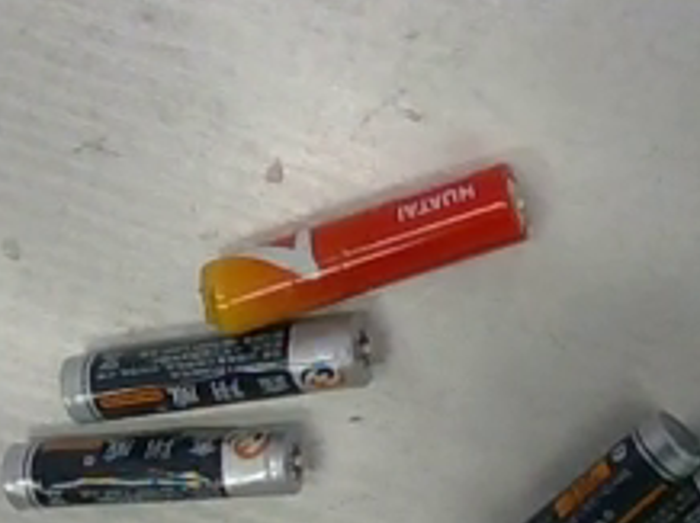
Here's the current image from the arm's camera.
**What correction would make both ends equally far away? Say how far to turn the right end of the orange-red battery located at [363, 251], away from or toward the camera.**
Turn it away from the camera by 16 degrees

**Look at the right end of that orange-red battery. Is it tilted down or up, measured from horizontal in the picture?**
Up

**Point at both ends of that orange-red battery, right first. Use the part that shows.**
[521, 198] and [203, 305]

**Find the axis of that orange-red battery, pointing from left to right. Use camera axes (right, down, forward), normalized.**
x=0.91, y=-0.31, z=-0.29

